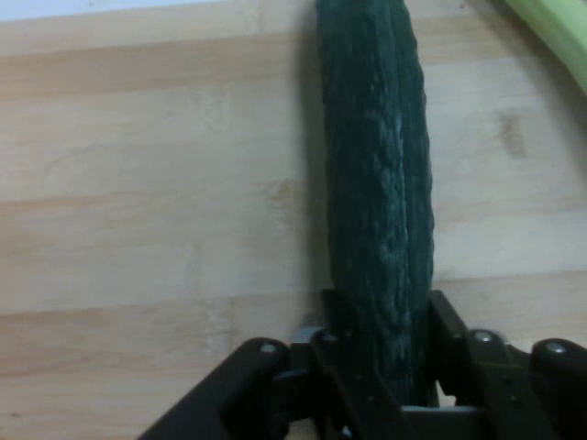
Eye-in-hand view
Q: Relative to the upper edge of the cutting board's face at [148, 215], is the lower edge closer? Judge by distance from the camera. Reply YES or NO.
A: YES
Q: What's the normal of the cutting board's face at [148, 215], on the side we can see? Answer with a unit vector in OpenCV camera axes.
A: x=-0.03, y=-0.28, z=-0.96
